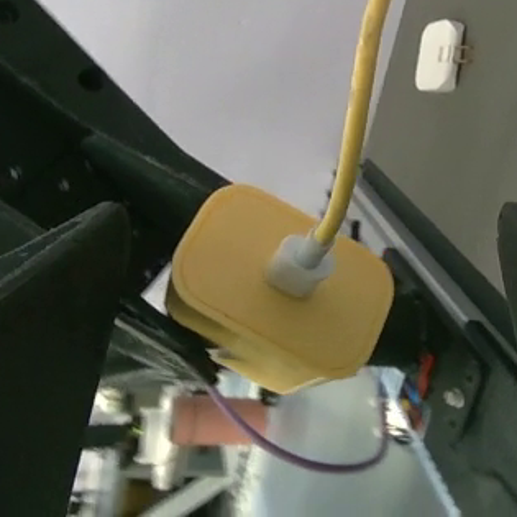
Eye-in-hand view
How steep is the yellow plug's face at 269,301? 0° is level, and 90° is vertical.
89 degrees.
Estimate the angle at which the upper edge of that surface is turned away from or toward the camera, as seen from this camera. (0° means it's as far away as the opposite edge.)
Away by 9 degrees.
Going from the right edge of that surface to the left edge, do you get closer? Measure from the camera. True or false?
True.
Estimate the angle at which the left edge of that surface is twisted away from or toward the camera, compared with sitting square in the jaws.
Toward by 19 degrees.
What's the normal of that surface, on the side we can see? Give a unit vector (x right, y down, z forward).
x=0.25, y=-0.21, z=-0.95
